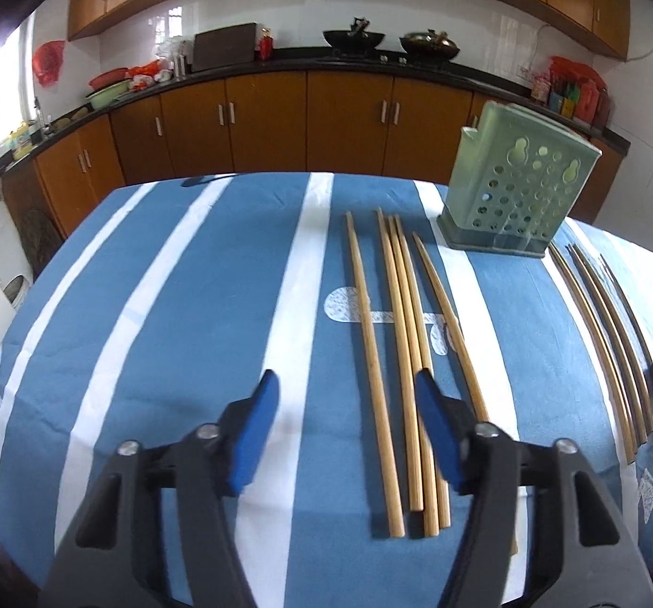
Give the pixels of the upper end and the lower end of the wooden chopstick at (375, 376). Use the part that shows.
(348, 212) and (397, 537)
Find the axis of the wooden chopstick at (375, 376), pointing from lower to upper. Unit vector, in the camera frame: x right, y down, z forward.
(-0.04, -0.76, 0.65)
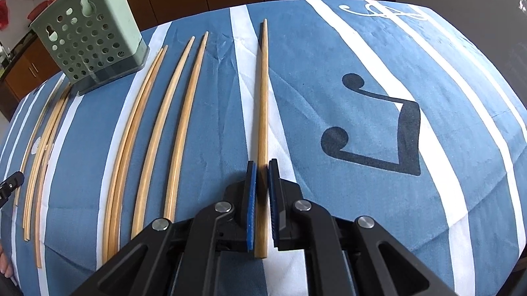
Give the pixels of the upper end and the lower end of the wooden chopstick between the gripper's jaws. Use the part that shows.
(265, 18) and (260, 258)
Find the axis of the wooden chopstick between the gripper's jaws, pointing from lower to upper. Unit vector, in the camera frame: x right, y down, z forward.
(0.01, -0.87, 0.49)
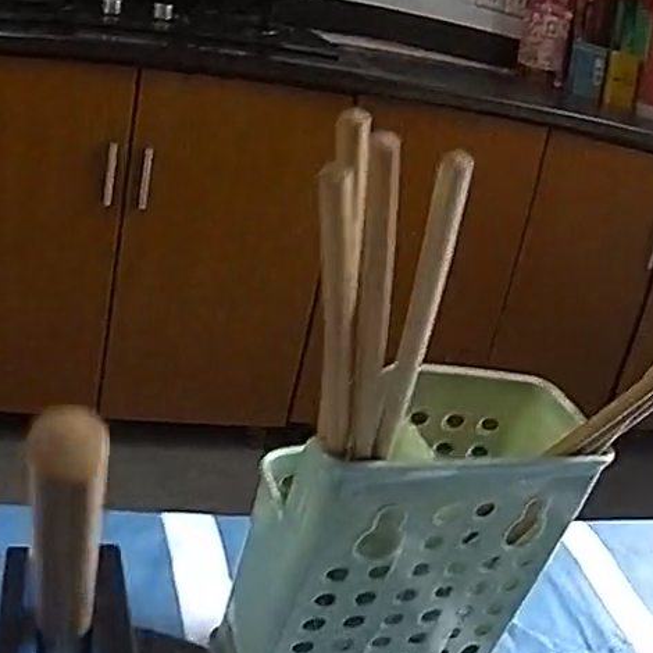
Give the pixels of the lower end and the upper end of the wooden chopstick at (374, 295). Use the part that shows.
(359, 457) and (381, 131)
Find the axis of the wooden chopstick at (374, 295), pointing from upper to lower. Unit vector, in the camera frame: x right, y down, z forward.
(-0.01, 0.66, 0.76)
